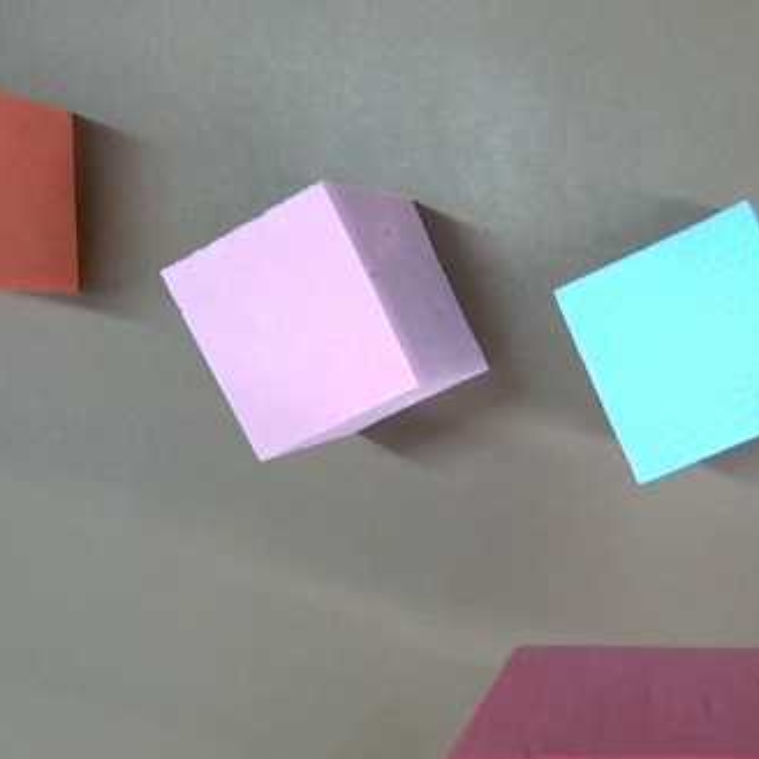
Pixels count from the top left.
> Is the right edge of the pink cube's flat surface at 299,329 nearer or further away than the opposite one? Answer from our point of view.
nearer
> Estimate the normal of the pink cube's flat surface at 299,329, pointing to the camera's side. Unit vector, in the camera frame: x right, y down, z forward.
x=-0.44, y=0.10, z=-0.89
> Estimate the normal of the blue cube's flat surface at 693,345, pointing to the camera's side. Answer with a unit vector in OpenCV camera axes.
x=-0.43, y=0.10, z=-0.90
